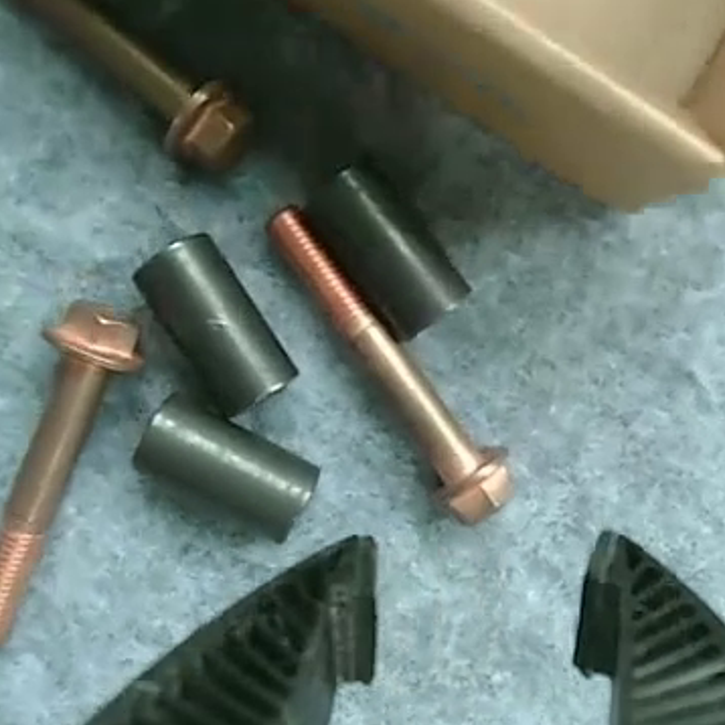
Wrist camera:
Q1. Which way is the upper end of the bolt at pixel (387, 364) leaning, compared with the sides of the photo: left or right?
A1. Left.

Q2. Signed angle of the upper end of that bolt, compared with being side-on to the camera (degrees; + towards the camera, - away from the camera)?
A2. -4

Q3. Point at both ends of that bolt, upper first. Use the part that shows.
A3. (276, 214) and (496, 511)

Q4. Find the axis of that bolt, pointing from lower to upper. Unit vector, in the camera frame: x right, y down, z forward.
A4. [-0.59, -0.80, 0.08]

